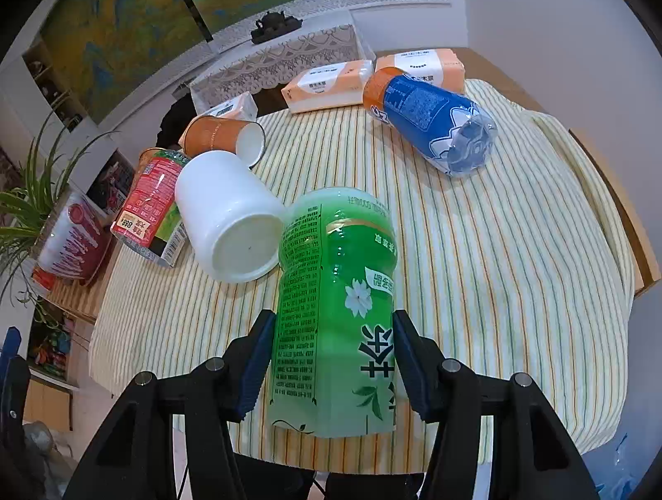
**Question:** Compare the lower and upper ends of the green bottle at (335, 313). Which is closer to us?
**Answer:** Lower.

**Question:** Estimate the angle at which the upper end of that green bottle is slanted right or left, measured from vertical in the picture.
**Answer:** 0 degrees.

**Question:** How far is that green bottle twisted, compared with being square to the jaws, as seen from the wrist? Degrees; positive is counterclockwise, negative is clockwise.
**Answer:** -1

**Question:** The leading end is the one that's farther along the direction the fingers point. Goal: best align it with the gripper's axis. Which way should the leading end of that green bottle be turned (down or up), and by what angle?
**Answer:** Turn it down by 49 degrees.

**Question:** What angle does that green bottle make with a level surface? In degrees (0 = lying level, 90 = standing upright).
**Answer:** 4 degrees.

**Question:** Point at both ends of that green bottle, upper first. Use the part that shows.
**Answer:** (335, 187) and (334, 437)

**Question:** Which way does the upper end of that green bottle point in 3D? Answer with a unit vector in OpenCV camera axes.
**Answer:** (0.01, -0.90, 0.44)

